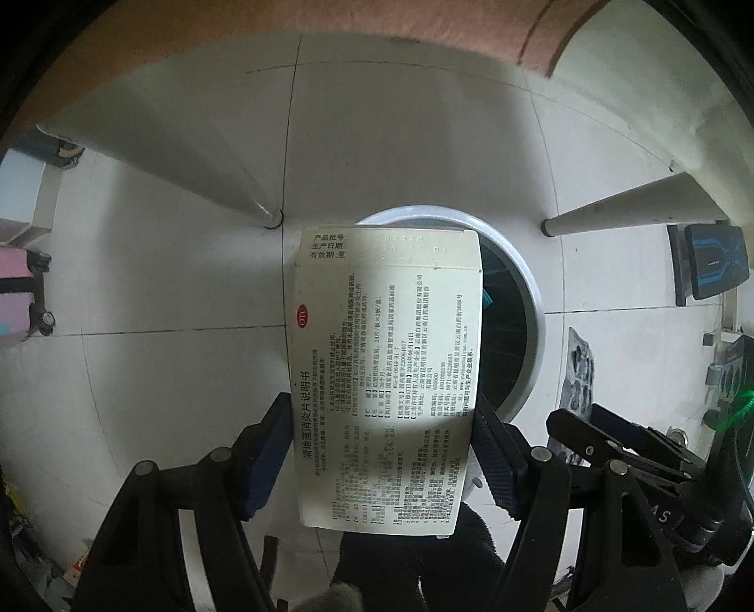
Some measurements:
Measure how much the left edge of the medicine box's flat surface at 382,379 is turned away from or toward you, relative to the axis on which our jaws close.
0 degrees.
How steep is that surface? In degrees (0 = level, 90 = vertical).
8 degrees.
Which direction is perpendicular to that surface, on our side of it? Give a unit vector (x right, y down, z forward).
[-0.01, -0.05, -1.00]
